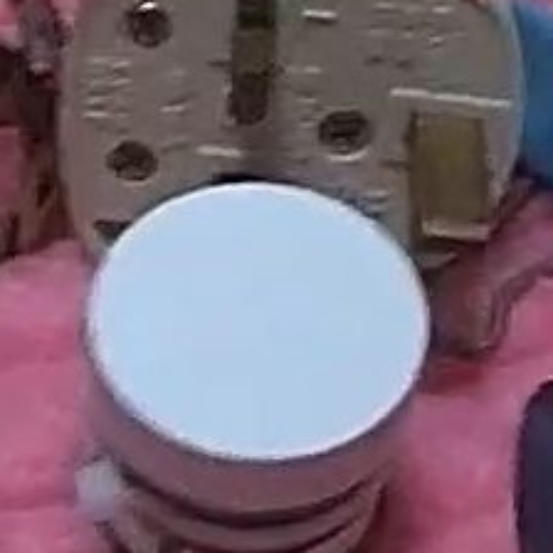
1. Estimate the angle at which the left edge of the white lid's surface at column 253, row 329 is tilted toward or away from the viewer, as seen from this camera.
4° toward the viewer
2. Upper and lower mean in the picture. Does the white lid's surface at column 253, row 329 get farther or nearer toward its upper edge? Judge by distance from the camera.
Farther
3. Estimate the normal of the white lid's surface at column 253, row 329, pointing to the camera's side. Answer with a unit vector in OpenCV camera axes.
x=0.06, y=-0.59, z=-0.81
